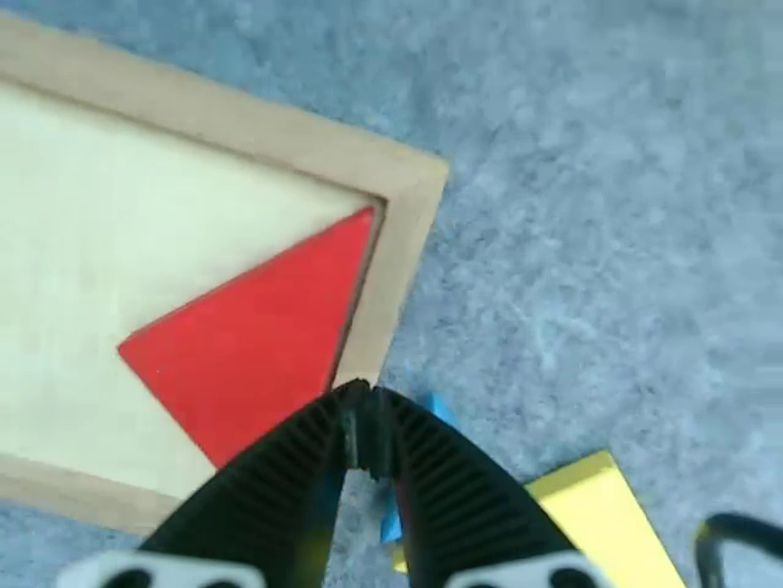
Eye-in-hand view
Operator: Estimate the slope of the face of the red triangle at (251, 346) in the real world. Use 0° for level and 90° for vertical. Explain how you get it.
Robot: Normal (right, down, forward): (-0.04, 0.43, -0.90)
Up: (-0.04, 0.42, -0.91)
Result: 0 degrees
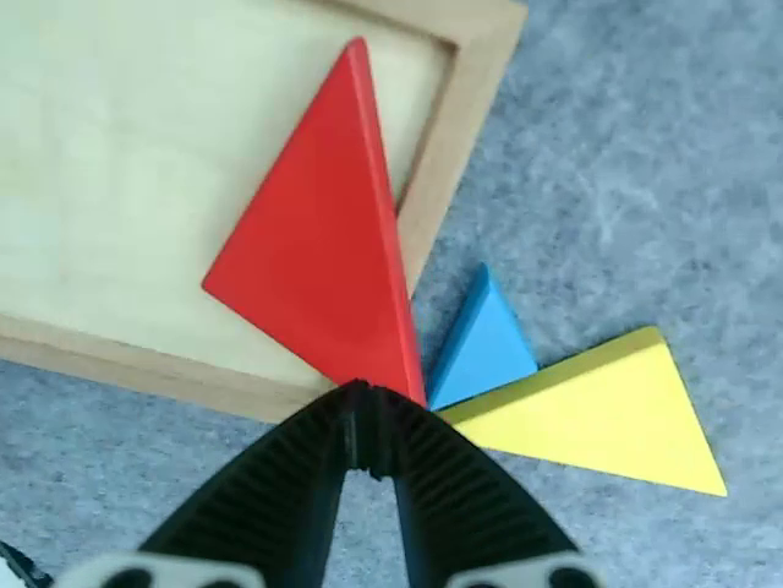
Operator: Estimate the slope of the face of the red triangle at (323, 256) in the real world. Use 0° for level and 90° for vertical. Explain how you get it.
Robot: Normal (right, down, forward): (-0.15, 0.51, -0.85)
Up: (-0.03, 0.56, -0.83)
Result: 7 degrees
